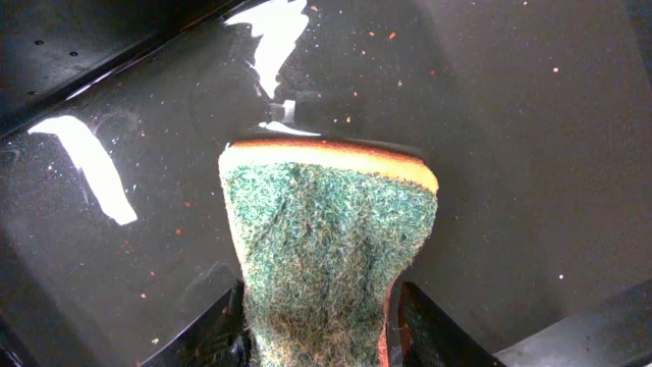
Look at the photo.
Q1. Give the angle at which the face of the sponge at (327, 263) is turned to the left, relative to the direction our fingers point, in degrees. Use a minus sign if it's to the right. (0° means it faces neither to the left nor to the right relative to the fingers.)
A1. -3

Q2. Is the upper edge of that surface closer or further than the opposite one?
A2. Closer.

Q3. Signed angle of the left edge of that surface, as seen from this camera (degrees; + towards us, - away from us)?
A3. 4

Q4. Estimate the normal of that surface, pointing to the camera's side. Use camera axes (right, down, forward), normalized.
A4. x=0.06, y=0.19, z=-0.98

